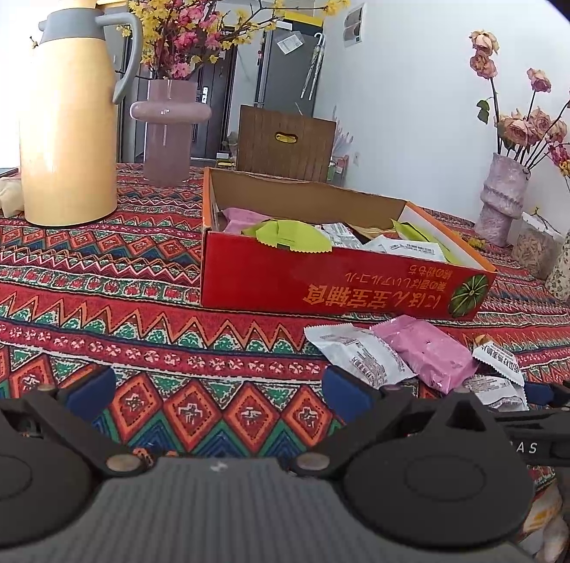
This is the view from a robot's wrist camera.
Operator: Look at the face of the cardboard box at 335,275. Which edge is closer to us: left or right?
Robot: left
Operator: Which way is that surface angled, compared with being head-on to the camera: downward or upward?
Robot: down
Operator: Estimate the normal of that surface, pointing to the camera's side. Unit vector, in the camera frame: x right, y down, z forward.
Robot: [0.19, 0.58, -0.79]
